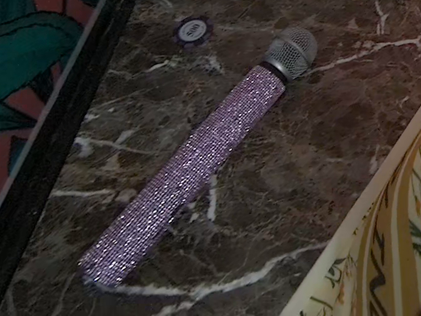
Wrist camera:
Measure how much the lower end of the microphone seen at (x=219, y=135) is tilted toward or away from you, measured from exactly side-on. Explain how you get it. Ends: lower (x=89, y=284); upper (x=309, y=32)
Axis, upper to lower (right, down, forward): [-0.63, 0.78, -0.06]
Result: Toward me by 6°.
